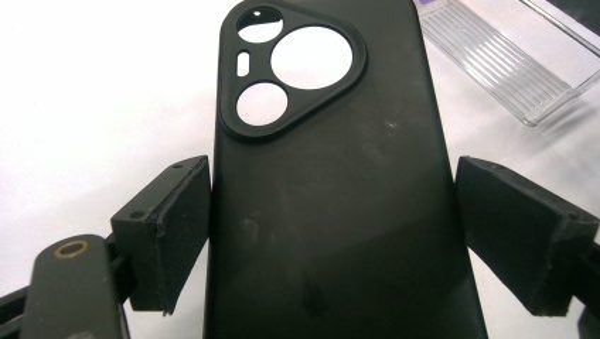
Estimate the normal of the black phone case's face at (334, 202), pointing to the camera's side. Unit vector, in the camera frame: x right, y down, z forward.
(-0.09, -0.29, -0.95)

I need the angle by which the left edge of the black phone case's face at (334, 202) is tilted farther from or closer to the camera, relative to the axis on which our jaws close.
5 degrees farther.

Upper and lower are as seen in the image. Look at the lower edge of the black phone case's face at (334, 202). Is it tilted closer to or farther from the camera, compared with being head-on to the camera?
Closer.

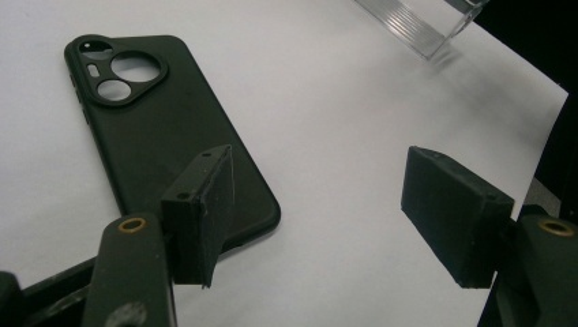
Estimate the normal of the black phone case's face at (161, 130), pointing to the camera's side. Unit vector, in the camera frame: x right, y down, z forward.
(0.33, -0.51, -0.79)

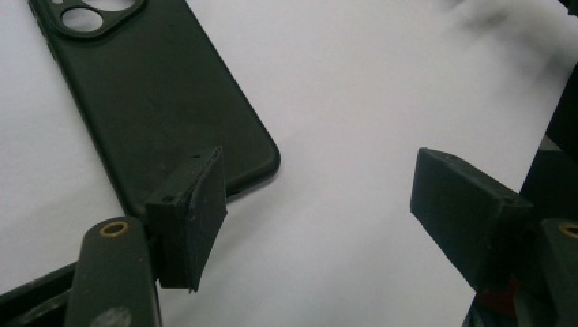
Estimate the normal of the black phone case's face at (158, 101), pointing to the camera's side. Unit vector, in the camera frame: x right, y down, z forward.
(0.31, -0.41, -0.86)

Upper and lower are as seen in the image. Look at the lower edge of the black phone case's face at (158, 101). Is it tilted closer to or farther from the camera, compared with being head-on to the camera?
Closer.

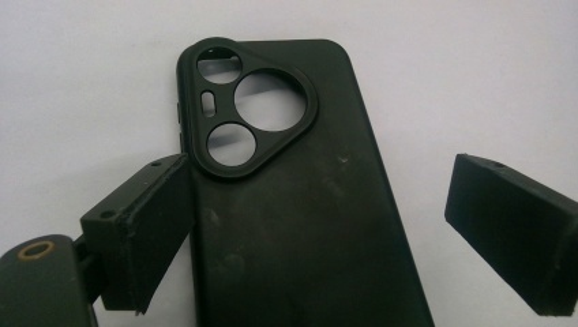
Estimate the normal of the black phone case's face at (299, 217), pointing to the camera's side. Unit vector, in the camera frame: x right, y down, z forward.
(0.15, -0.35, -0.92)

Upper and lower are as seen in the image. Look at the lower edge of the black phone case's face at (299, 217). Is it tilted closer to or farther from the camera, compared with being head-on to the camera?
Closer.

